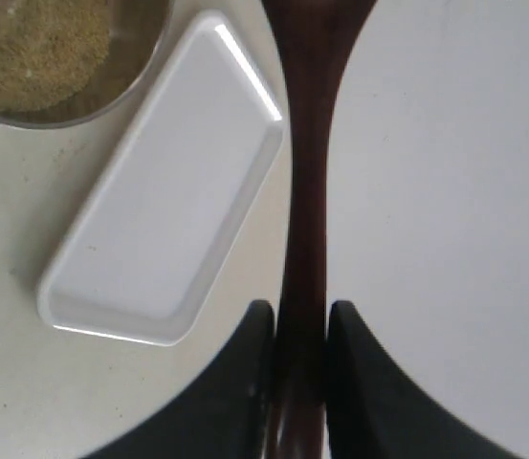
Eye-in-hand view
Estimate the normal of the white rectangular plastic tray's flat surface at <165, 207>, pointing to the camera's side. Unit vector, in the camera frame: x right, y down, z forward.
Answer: [0.83, 0.32, -0.45]
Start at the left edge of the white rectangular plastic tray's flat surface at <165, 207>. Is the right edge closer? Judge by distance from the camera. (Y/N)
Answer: N
